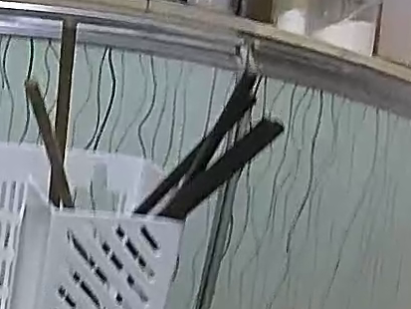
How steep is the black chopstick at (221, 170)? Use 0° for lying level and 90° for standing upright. 53°
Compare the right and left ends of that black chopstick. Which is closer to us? right
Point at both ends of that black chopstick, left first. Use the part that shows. (163, 219) and (279, 120)
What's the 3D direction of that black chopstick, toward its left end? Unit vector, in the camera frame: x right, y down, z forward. x=-0.70, y=0.62, z=0.36
